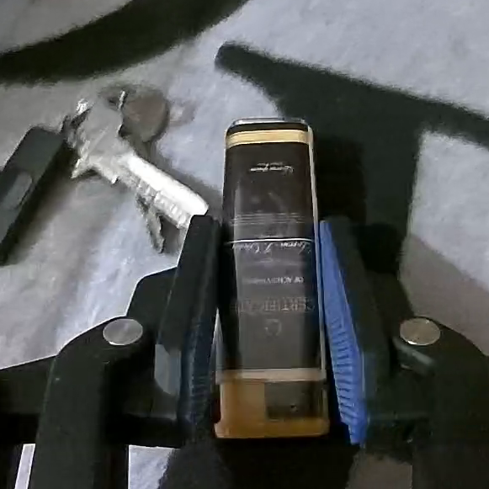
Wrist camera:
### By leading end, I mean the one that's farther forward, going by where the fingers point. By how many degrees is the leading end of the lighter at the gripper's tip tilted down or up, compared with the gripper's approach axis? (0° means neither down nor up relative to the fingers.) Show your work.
Ends: upper (264, 119); lower (275, 439)
Axis, lower to upper (right, down, forward): (-0.01, -0.95, 0.31)
Fingers: (0.03, -0.49, 0.87)
Result: 42 degrees up

